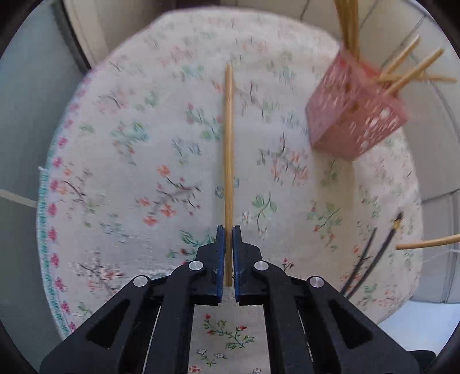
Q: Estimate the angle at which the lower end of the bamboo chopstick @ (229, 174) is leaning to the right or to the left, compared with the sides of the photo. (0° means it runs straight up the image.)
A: 0 degrees
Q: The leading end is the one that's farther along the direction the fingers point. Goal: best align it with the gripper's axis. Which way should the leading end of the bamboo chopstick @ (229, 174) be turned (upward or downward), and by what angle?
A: turn it downward by 56 degrees
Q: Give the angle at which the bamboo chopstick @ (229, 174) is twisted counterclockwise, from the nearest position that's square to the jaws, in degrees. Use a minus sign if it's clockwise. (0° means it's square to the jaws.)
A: 0
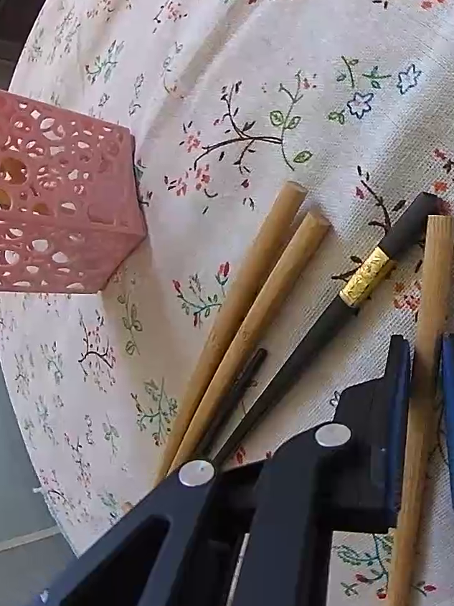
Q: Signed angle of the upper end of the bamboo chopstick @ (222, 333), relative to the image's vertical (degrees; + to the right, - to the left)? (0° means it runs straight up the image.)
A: 26
